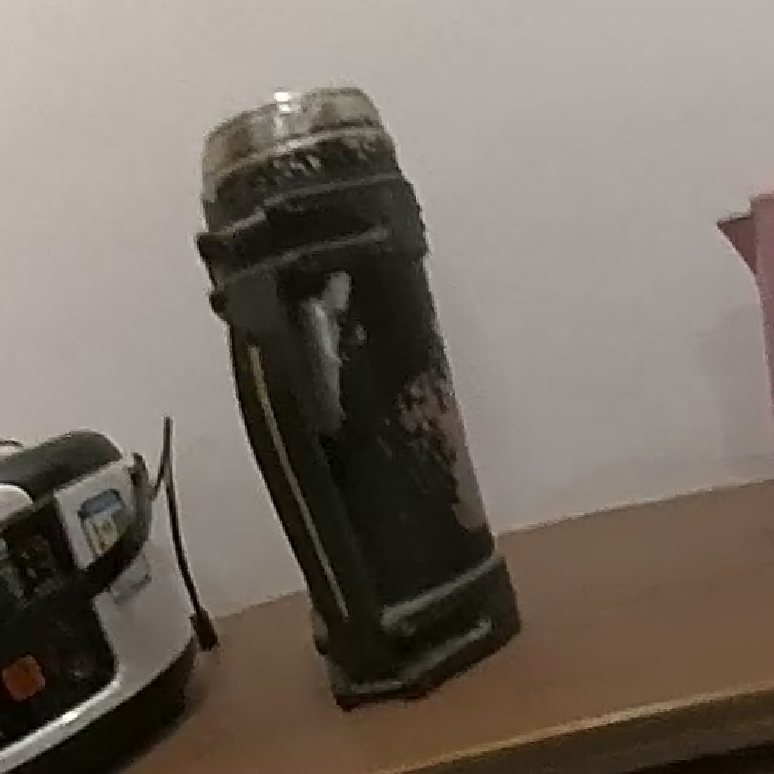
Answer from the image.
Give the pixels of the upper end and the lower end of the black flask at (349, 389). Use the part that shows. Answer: (281, 94) and (436, 688)
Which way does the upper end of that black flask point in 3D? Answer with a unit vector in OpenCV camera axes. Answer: [-0.27, -0.96, -0.01]
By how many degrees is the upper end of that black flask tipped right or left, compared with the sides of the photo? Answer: left by 15°
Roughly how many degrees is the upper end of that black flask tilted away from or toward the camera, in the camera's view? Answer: 0°
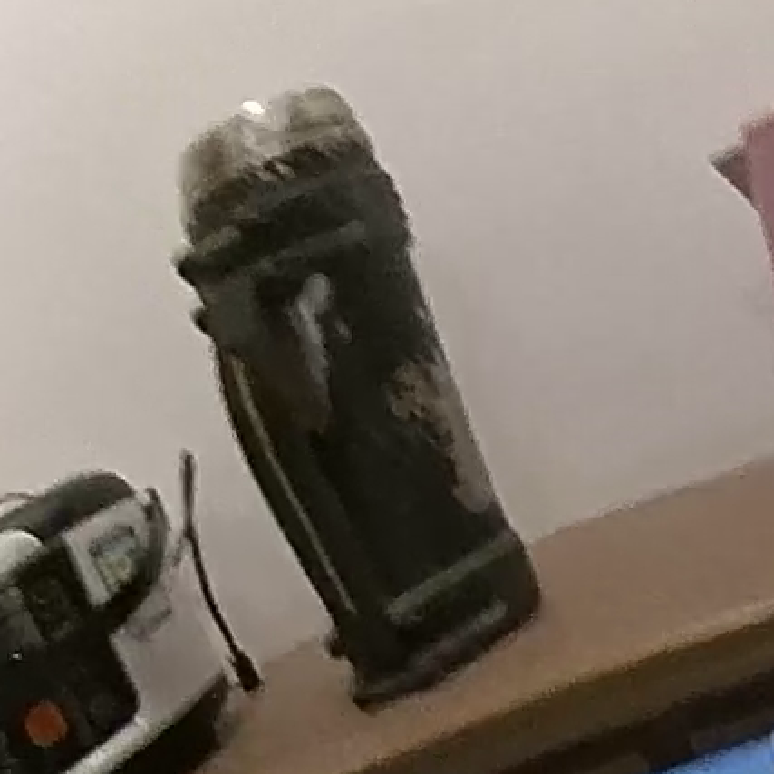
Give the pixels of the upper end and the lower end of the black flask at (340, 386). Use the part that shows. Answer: (236, 108) and (465, 665)
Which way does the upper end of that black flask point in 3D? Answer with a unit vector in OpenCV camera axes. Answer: [-0.41, -0.91, 0.03]
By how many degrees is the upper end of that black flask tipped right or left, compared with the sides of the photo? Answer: left by 22°
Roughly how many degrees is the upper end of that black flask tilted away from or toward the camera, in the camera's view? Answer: away by 3°
